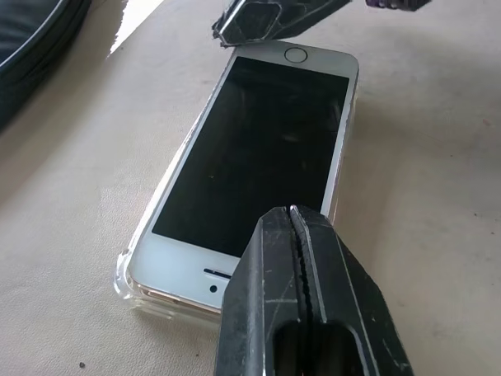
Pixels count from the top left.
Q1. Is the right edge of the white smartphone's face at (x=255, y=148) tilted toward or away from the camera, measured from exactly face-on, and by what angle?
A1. 0 deg.

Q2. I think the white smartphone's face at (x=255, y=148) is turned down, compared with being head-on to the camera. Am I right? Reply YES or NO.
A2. NO

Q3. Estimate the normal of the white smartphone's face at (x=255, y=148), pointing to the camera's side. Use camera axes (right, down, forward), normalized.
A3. (-0.01, -0.48, -0.88)

